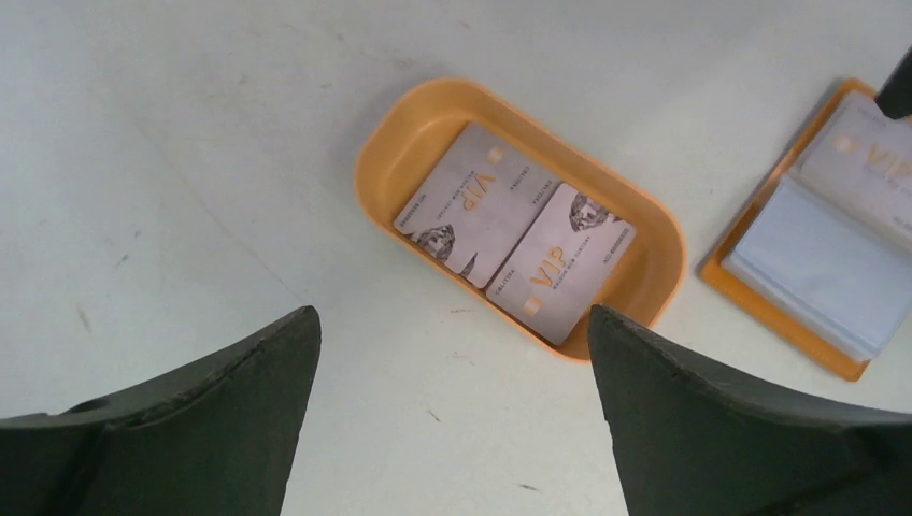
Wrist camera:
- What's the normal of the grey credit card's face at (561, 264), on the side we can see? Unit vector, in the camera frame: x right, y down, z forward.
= (-0.09, -0.13, -0.99)
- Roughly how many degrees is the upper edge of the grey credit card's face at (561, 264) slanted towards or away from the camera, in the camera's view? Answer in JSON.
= {"direction": "away", "degrees": 7}
